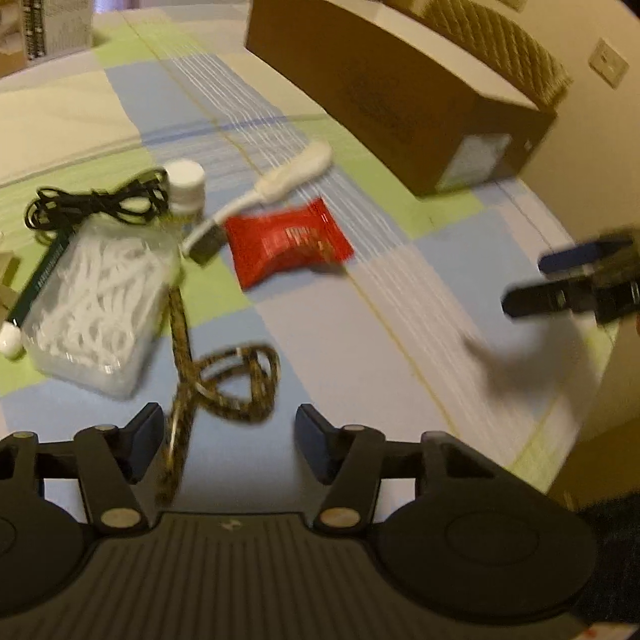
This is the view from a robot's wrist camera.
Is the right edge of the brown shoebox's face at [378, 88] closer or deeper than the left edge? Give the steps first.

Normal (right, down, forward): x=-0.79, y=0.35, z=-0.50
Result: closer

